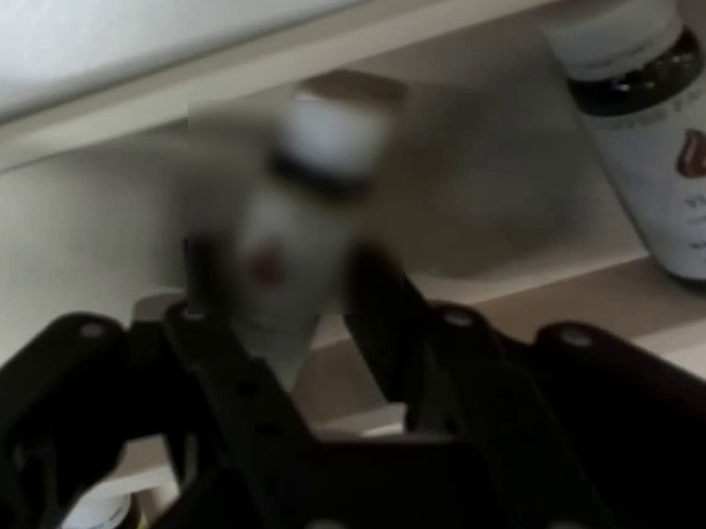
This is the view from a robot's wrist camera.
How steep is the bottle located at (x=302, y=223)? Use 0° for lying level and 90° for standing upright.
7°
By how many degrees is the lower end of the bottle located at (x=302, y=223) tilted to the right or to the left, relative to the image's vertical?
19° to the left
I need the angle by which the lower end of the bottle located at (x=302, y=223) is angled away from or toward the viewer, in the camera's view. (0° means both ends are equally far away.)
13° away from the viewer
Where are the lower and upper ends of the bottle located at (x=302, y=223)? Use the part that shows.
(x=250, y=374) and (x=355, y=70)
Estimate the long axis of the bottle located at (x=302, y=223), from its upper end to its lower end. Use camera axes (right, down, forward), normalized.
[-0.34, 0.91, 0.24]
